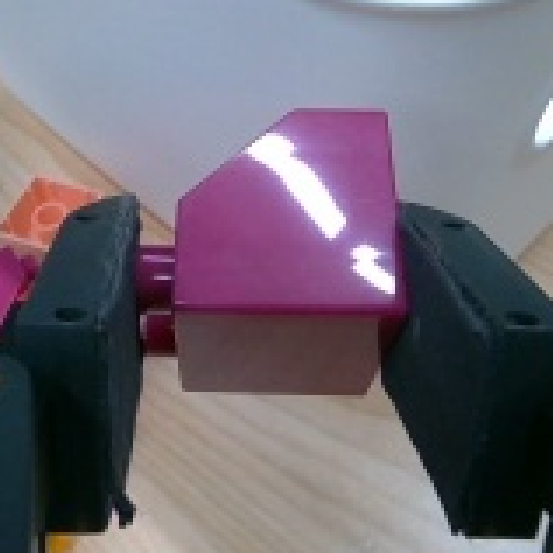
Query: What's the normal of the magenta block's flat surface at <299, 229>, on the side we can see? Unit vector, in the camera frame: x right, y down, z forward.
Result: [0.02, -0.49, -0.87]
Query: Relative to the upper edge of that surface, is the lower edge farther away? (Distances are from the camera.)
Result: no
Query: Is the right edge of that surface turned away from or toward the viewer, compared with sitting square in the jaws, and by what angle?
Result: 4 degrees toward
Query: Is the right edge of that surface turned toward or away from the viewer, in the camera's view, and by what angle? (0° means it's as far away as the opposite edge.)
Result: 3 degrees away
